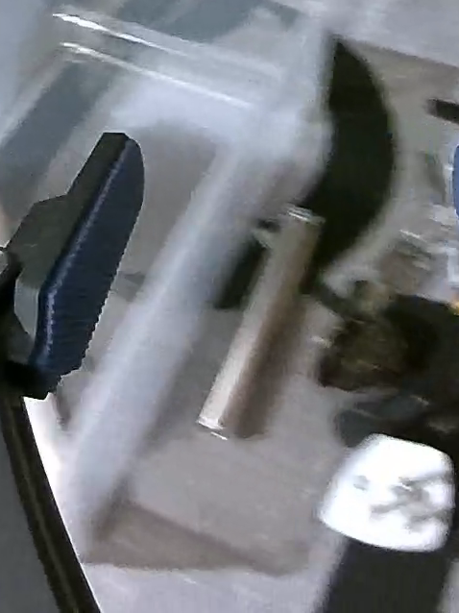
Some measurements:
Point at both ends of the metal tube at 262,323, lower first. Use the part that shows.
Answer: 214,433 and 307,210
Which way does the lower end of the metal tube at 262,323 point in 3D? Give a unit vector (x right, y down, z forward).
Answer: (-0.38, 0.87, -0.33)
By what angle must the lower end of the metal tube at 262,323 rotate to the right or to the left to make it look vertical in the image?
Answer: Turn it 23° to the right.
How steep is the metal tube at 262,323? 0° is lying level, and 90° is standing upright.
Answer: 0°.
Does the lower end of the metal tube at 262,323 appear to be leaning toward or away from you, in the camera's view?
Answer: Toward me.
